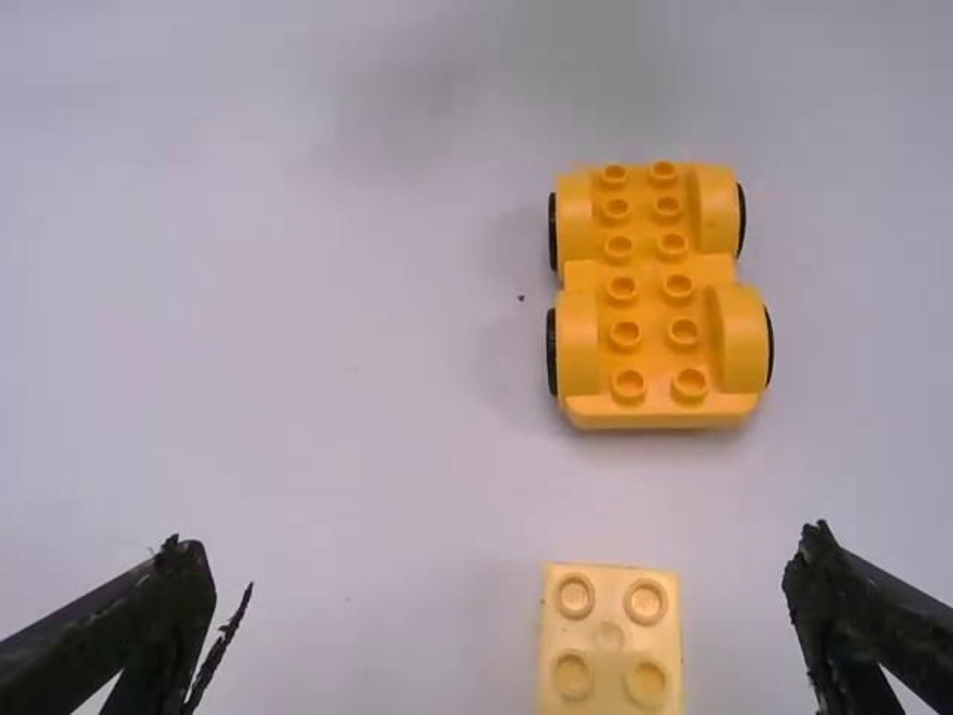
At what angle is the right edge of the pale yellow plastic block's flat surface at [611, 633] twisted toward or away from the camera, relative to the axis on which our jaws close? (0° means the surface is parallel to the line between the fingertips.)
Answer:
Toward by 7 degrees.
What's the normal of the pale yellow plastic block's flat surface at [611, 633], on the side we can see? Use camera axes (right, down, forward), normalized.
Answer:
[-0.15, -0.49, -0.86]
